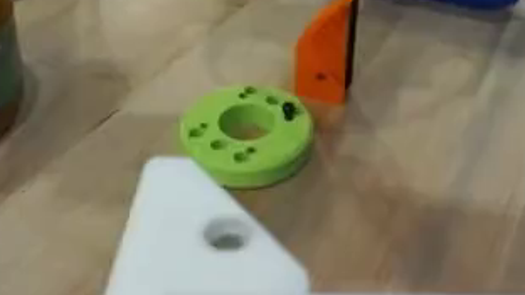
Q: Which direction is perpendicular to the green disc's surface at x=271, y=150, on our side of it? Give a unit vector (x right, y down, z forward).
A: [-0.04, -0.72, -0.69]
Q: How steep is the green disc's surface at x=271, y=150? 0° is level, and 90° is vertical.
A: 2 degrees
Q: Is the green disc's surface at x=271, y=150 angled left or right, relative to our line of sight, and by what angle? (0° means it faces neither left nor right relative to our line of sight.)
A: left by 2 degrees
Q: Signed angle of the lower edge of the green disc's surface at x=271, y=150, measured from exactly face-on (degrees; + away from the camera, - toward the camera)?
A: -46
